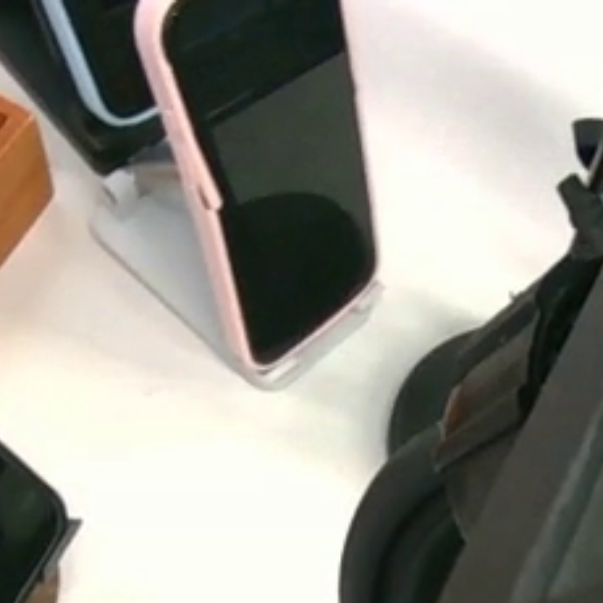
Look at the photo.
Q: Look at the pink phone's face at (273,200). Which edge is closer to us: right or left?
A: left
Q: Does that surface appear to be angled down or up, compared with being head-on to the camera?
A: down
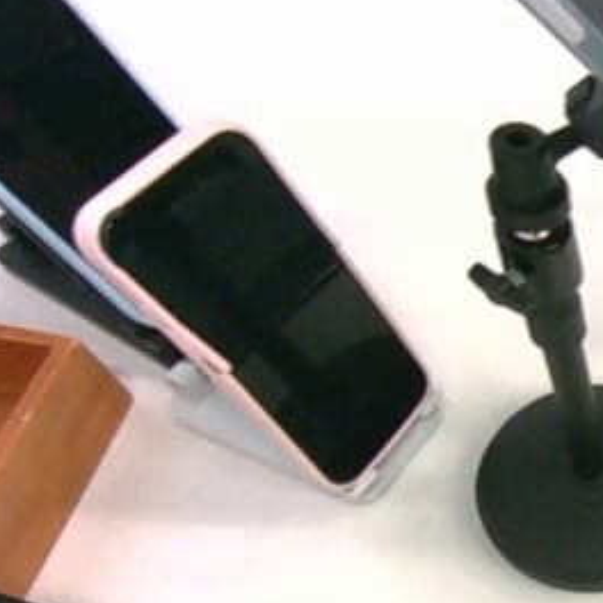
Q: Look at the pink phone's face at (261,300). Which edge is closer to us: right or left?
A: left
